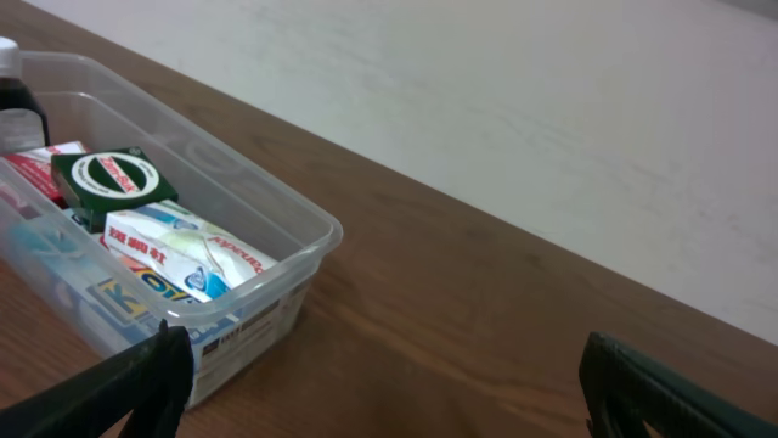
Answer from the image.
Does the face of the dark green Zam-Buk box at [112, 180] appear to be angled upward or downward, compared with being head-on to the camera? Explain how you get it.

Normal (right, down, forward): (0.44, -0.71, -0.55)
Result: upward

